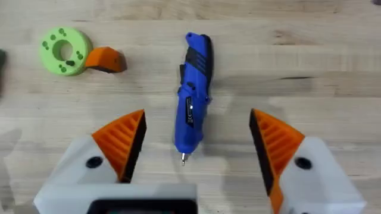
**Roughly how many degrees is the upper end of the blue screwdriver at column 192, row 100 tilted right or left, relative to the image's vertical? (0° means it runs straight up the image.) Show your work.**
Ends: upper column 202, row 34; lower column 183, row 165
Result: 8° right

